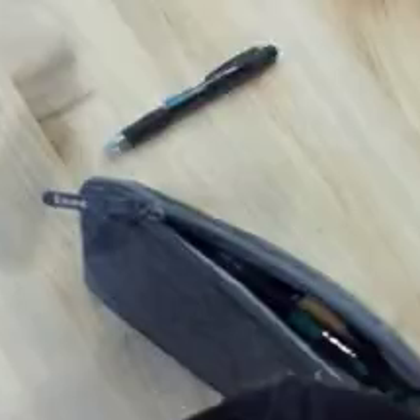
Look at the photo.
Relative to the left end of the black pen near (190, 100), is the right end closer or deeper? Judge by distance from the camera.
Deeper.

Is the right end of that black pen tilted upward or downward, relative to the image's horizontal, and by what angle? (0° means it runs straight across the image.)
Up by 31 deg.

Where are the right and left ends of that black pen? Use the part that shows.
(275, 48) and (106, 151)

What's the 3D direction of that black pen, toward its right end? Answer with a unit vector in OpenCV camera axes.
(0.81, -0.54, 0.25)

